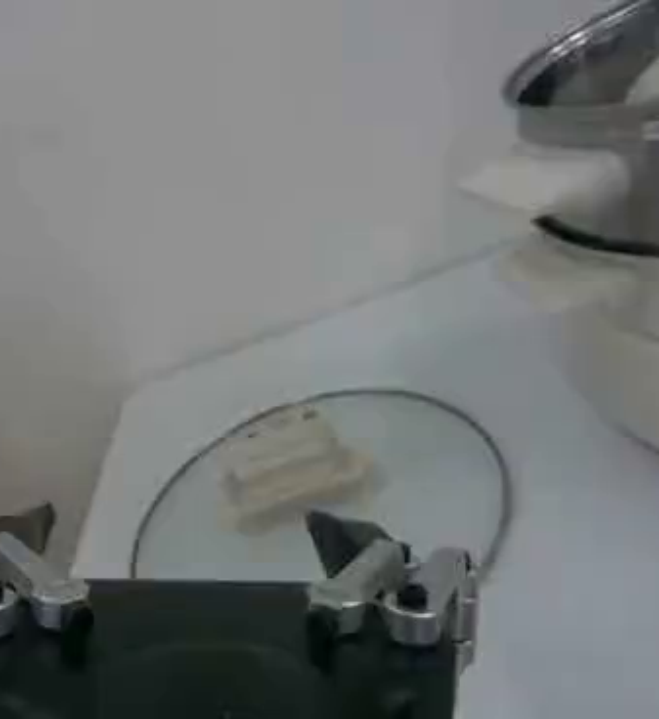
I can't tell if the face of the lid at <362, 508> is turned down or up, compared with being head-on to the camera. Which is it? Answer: up
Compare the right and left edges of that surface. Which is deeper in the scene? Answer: left
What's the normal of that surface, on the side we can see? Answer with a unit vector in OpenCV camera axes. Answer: x=-0.32, y=-0.80, z=-0.50
